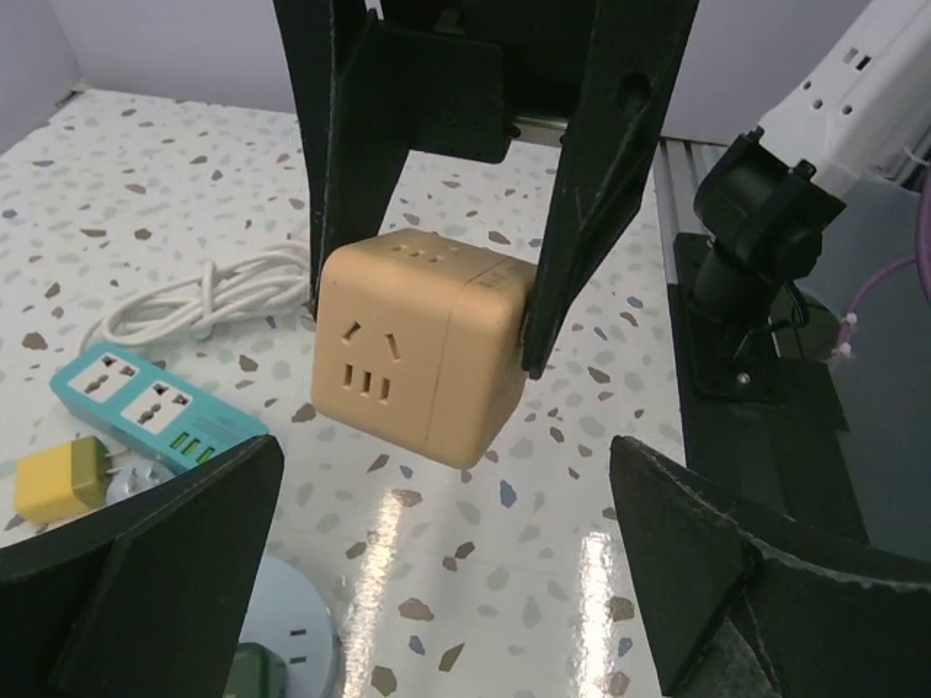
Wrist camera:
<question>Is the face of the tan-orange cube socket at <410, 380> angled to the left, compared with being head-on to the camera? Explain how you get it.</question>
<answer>Normal (right, down, forward): (-0.36, 0.34, -0.87)
Result: yep</answer>
